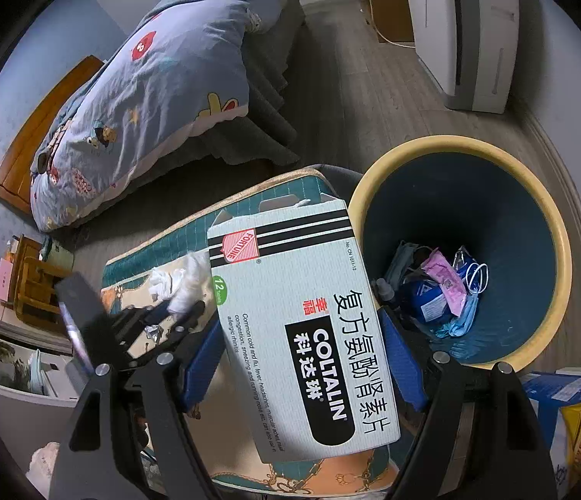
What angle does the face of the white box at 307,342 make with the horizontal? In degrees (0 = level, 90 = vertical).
17°
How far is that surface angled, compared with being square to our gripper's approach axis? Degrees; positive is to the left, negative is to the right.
3
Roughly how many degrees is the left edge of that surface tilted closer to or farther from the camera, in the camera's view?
2° farther
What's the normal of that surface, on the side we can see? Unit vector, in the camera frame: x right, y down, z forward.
[-0.09, -0.27, -0.96]
